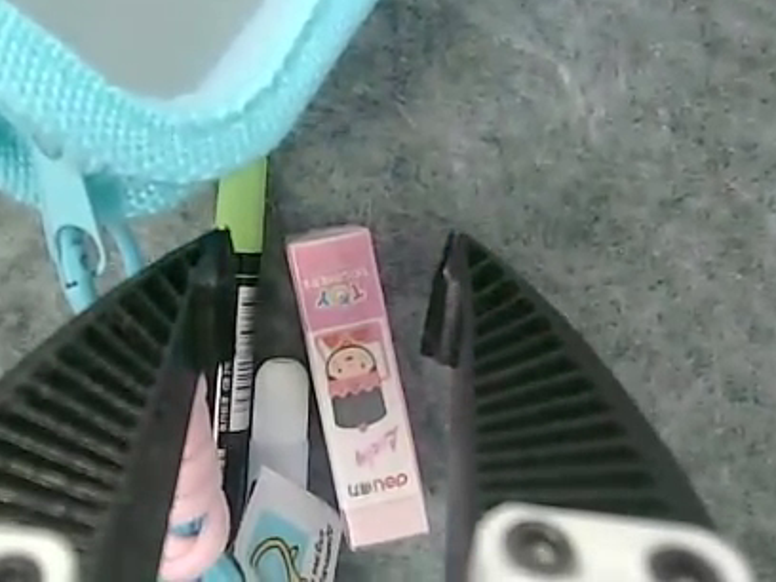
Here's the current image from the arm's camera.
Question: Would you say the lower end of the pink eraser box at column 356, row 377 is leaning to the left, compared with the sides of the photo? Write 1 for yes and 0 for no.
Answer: 0

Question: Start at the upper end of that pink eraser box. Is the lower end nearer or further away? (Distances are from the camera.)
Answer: Further away

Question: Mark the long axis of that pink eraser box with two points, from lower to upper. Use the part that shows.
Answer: column 396, row 539 and column 321, row 231

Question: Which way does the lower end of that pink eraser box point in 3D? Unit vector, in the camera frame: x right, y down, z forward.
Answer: x=0.23, y=0.96, z=0.17

